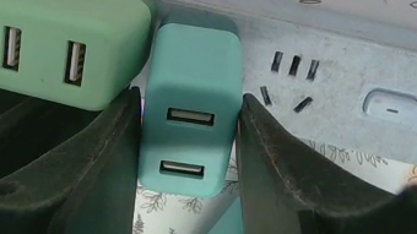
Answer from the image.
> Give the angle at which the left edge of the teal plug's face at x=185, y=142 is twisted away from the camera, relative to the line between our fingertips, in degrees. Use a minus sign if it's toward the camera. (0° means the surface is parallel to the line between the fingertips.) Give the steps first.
Normal (right, down, forward): x=-0.05, y=0.53, z=-0.84
Line between the fingertips: x=1.00, y=0.00, z=0.03
Result: 4
